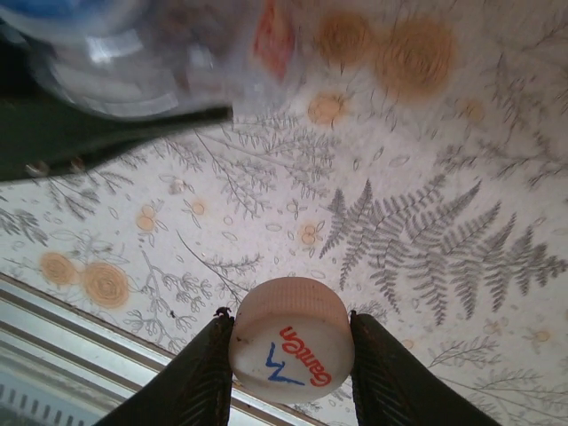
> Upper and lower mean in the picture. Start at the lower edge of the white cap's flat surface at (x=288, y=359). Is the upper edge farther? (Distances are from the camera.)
no
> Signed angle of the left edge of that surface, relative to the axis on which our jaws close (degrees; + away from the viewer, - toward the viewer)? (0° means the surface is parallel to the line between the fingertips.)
0
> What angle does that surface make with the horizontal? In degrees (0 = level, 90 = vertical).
8°
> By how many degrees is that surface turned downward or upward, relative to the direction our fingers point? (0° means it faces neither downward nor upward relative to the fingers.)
up by 8°
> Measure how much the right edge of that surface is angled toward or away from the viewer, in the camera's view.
away by 1°
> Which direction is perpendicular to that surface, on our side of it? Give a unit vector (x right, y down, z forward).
(0.00, 0.32, -0.95)
